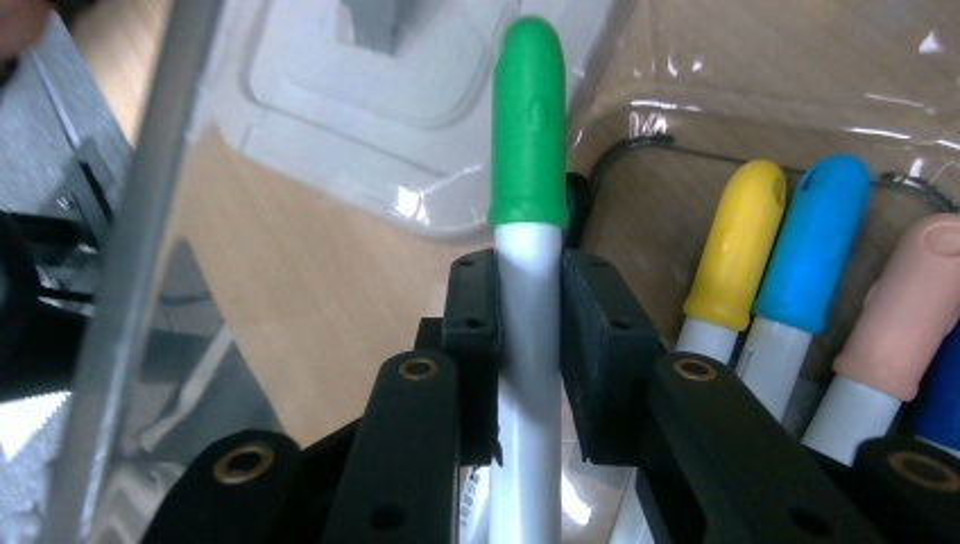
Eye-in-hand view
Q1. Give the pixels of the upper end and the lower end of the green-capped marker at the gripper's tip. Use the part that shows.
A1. (533,16) and (529,228)

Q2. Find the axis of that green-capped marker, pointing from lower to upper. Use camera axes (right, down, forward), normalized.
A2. x=0.03, y=-1.00, z=0.09

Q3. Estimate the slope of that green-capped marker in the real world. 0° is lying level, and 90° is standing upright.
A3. 3°.

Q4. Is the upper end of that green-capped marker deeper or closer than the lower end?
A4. Deeper.

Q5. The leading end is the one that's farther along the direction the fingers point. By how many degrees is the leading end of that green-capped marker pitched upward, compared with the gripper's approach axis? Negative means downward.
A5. 67

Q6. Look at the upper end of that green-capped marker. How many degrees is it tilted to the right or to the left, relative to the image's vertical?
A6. To the right by 1°.

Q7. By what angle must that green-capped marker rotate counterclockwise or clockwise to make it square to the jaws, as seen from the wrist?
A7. Turn it counterclockwise by 1°.

